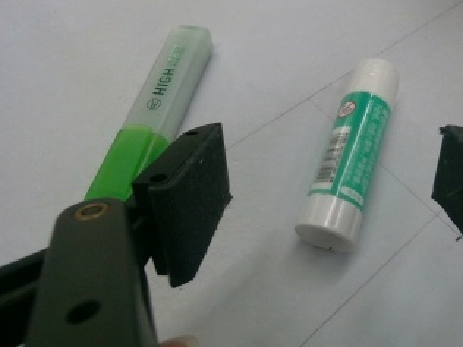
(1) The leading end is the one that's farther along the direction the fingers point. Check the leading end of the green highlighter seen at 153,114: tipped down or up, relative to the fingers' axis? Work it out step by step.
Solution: Ends: upper 201,25; lower 104,205
Axis, lower to upper (right, down, forward): [0.28, -0.85, 0.45]
Fingers: [0.23, -0.29, 0.93]
Result: up
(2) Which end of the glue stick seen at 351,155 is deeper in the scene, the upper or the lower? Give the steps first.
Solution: Ends: upper 383,59; lower 320,246
Axis, lower to upper (right, down, forward): [0.43, -0.83, 0.37]
Result: upper
